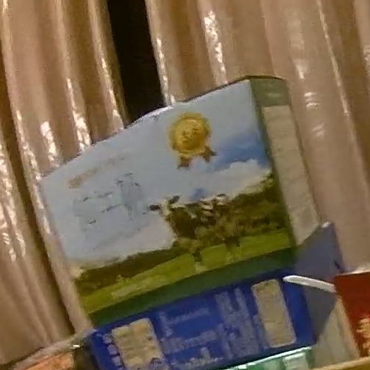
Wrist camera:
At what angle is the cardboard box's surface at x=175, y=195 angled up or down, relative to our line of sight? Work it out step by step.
Normal (right, down, forward): [-0.42, 0.16, -0.89]
Result: Down by 12°
